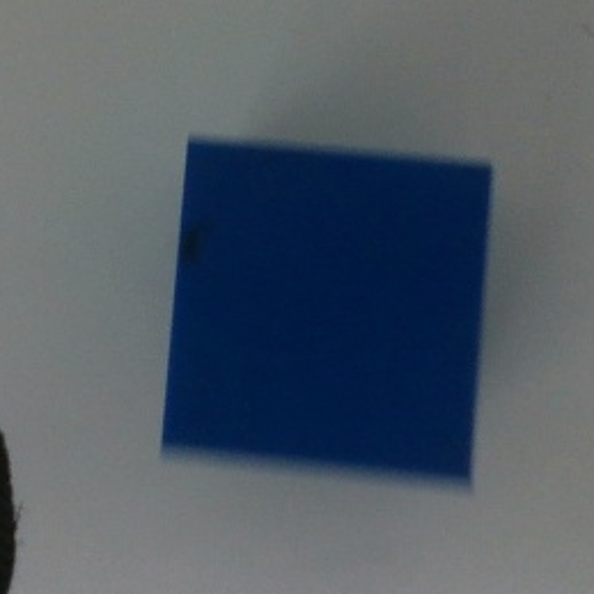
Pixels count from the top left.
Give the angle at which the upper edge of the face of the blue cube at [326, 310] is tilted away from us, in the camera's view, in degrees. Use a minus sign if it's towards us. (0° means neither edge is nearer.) 1
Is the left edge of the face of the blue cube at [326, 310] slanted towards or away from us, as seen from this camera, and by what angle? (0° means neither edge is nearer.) 0°.
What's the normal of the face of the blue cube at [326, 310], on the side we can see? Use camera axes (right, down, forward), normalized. [-0.02, -0.04, -1.00]
